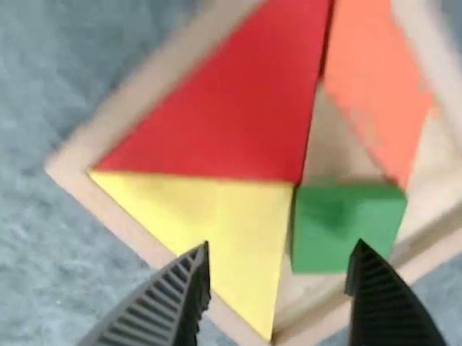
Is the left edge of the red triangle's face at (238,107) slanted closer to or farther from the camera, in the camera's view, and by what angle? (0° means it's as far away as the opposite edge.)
1° farther
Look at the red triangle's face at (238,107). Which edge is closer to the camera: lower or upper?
upper
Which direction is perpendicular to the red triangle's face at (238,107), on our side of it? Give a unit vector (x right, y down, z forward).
x=-0.04, y=0.37, z=-0.93
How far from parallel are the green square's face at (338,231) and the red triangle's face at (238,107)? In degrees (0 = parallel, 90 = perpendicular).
4°
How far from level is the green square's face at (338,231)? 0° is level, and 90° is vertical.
4°
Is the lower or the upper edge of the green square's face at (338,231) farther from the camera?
lower
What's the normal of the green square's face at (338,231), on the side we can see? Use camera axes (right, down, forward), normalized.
x=-0.07, y=0.43, z=-0.90
